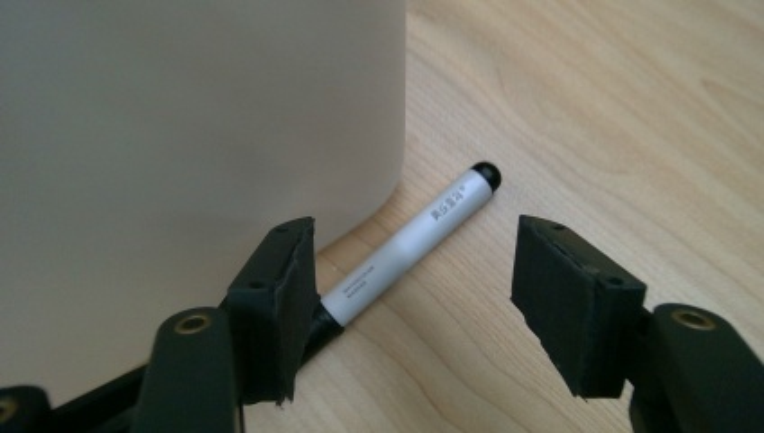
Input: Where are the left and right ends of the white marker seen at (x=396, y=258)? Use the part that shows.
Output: (x=294, y=348) and (x=497, y=169)
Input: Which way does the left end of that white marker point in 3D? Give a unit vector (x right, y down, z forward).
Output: x=-0.75, y=0.64, z=-0.17
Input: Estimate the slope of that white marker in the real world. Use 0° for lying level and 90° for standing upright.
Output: 1°.
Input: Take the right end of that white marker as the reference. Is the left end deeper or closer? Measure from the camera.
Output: Closer.
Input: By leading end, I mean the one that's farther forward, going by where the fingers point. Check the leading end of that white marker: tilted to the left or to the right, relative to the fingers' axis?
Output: To the right.
